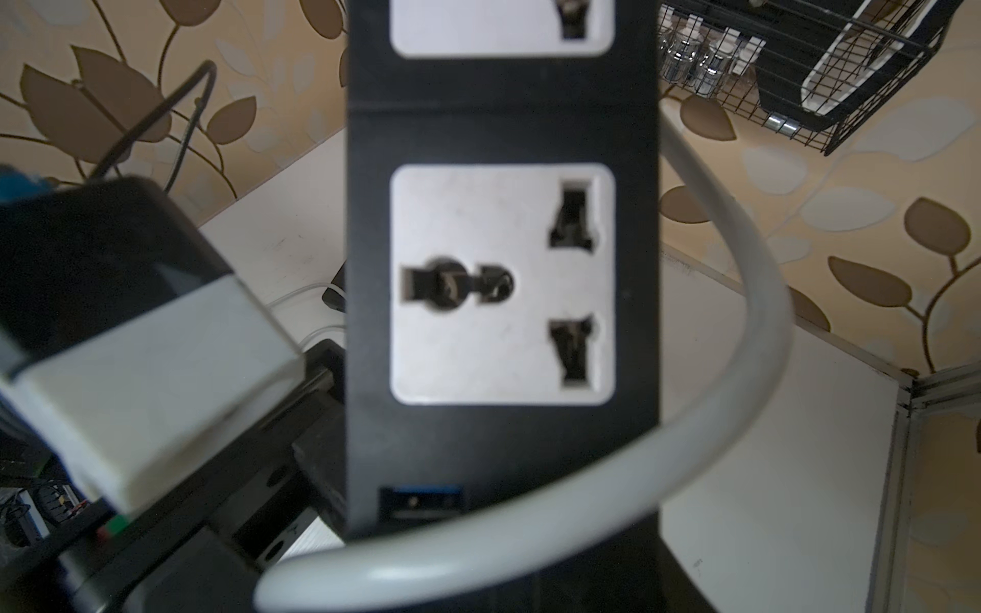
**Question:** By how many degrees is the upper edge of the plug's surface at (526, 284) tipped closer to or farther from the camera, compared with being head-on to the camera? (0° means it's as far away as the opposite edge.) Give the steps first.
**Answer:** Normal (right, down, forward): [-0.01, -0.01, -1.00]
Result: farther from the camera by 4 degrees

